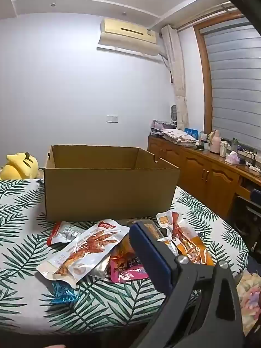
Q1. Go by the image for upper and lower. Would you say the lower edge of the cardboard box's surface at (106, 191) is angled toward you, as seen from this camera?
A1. No.

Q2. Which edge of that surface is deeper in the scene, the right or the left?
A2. Right.

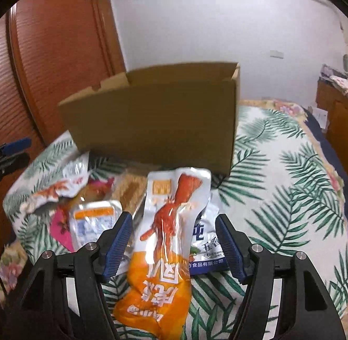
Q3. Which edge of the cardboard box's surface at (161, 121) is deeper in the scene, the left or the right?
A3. Left.

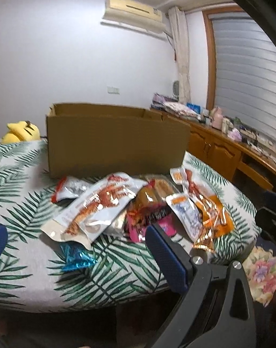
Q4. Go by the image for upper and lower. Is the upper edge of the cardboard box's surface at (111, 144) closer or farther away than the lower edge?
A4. Closer.

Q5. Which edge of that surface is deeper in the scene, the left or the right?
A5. Right.

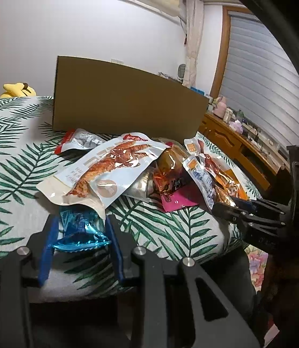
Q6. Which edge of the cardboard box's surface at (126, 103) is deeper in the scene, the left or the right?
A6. Right.

